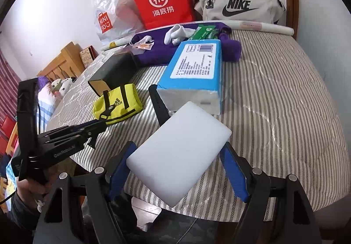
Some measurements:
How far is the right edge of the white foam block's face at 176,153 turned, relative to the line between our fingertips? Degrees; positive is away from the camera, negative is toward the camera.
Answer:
3
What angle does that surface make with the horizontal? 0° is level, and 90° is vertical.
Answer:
18°
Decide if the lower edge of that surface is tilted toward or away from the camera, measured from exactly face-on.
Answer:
toward
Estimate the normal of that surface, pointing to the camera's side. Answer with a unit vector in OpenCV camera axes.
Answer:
(0.04, -0.46, -0.89)
